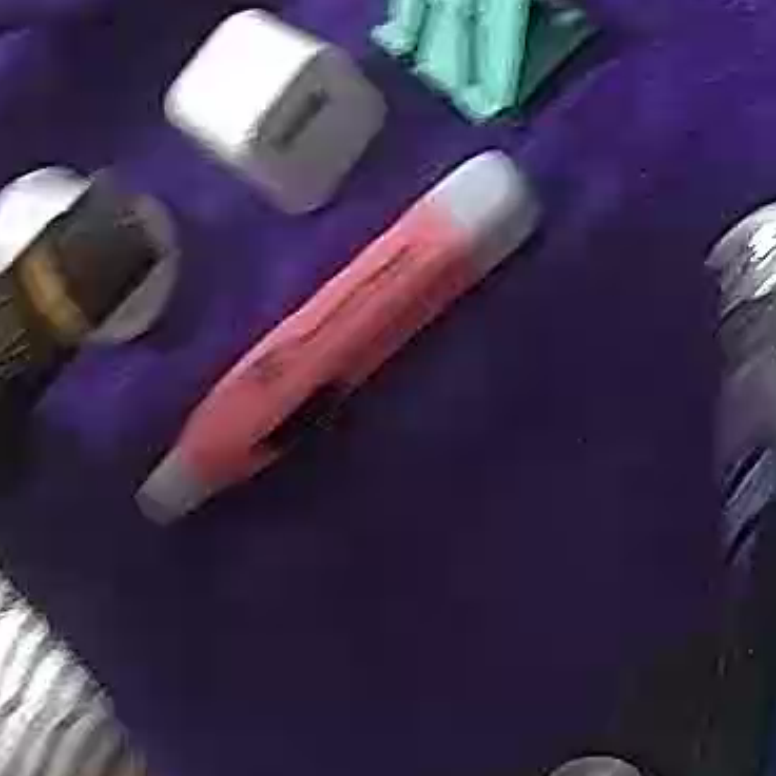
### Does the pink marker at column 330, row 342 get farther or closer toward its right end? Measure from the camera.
Closer

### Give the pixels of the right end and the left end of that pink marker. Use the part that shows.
column 521, row 176 and column 147, row 513

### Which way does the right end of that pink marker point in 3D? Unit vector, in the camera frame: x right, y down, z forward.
[0.74, -0.64, -0.18]

